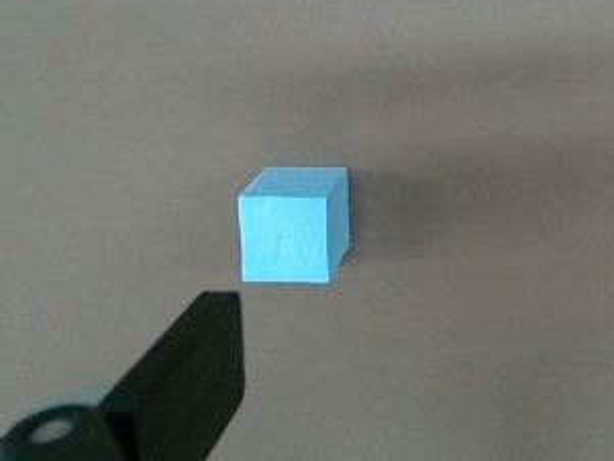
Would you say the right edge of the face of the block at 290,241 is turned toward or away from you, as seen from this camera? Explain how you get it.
Normal (right, down, forward): [-0.23, 0.42, -0.88]
Result: toward me
